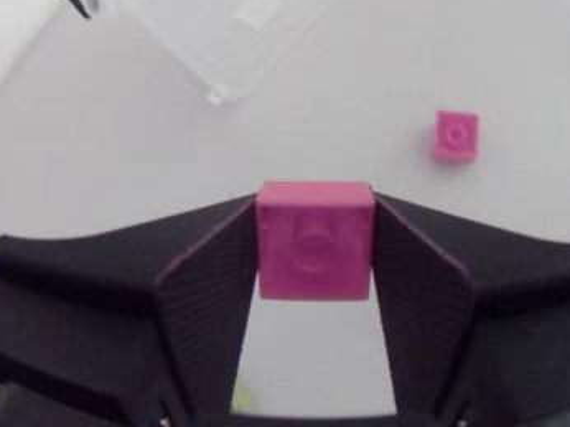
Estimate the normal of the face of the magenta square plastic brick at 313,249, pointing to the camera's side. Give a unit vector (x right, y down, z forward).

[-0.13, 0.33, -0.94]

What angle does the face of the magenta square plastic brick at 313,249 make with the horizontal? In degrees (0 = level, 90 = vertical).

32 degrees

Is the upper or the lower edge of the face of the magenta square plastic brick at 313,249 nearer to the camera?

The upper edge

